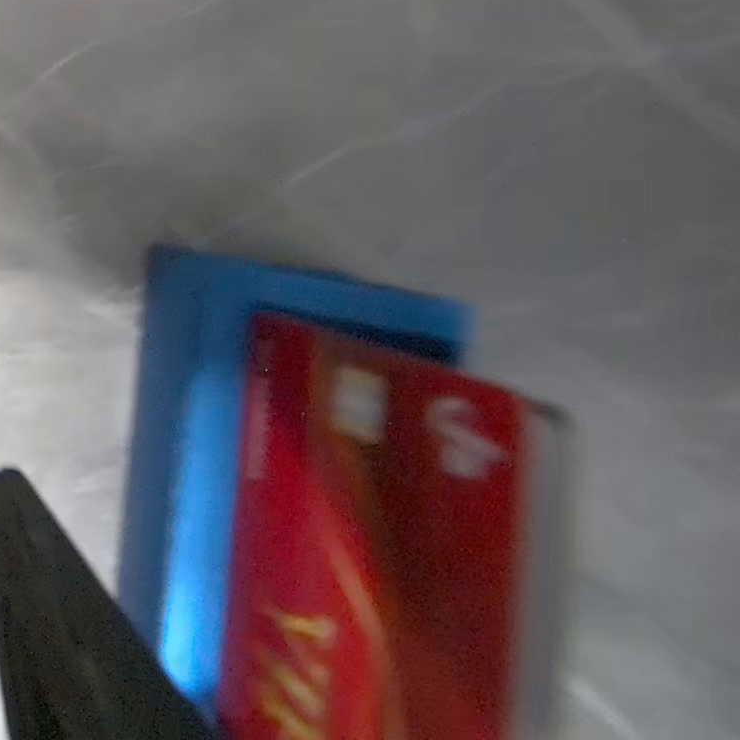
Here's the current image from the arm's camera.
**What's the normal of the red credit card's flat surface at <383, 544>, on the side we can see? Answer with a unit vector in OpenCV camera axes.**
(-0.62, -0.07, -0.78)

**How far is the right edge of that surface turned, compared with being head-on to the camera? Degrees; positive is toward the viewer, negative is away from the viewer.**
39

